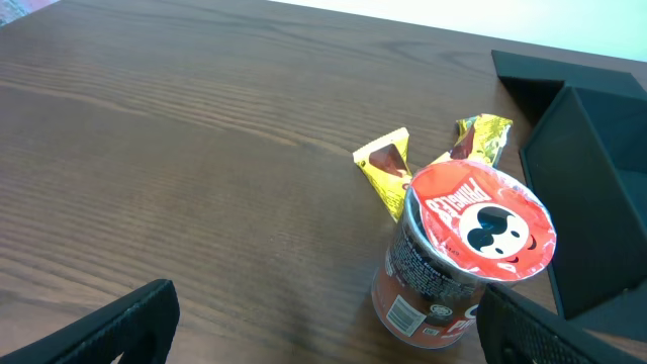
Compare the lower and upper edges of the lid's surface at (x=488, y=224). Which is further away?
The upper edge
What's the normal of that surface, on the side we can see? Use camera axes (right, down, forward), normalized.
(0.06, -0.67, -0.74)
